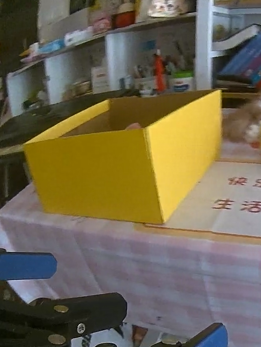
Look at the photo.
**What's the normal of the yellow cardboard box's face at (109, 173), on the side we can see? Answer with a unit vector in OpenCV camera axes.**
[-0.53, 0.46, -0.72]

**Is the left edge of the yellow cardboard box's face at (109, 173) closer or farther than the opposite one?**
farther

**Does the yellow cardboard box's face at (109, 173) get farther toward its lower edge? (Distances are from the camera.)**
yep

